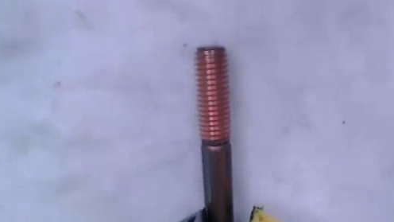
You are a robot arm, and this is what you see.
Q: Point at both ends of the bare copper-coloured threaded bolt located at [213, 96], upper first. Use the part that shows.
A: [209, 47] and [216, 142]
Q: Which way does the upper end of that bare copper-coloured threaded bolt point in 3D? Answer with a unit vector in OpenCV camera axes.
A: [-0.07, -0.99, -0.10]
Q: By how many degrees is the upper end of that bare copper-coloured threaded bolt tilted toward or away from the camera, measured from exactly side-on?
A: Toward the camera by 4 degrees.
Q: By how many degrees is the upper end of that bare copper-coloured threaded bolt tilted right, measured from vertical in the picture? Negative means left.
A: -4
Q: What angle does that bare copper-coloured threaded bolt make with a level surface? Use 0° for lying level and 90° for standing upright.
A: 7 degrees.
